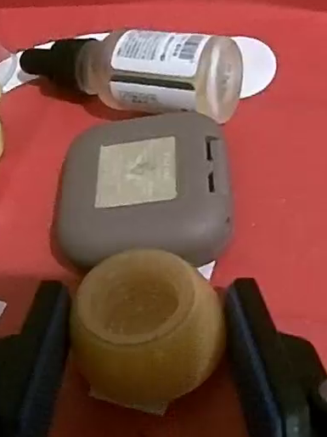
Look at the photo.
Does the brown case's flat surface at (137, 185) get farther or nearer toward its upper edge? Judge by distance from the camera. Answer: farther
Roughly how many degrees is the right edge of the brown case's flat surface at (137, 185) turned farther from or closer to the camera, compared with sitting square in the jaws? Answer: closer by 14 degrees
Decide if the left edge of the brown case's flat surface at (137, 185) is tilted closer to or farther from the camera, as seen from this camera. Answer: farther
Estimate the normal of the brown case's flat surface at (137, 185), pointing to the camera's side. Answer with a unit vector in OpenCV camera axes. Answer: (-0.21, -0.54, -0.82)
